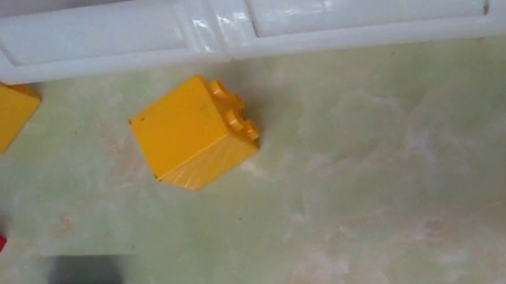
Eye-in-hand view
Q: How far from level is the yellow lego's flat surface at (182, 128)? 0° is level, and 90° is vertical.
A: 1°.
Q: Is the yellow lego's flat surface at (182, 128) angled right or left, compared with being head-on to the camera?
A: Left.
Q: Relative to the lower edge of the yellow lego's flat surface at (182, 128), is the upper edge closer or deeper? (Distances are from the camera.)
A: Deeper.
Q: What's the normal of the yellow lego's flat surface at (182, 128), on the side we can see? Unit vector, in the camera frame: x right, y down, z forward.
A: (-0.40, -0.22, -0.89)
